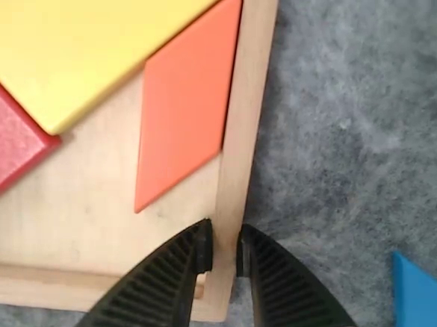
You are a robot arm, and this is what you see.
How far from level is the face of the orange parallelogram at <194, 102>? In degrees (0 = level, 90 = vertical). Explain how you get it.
Normal (right, down, forward): [-0.10, 0.21, -0.97]
Up: [-0.03, 0.22, -0.97]
Result: 4 degrees
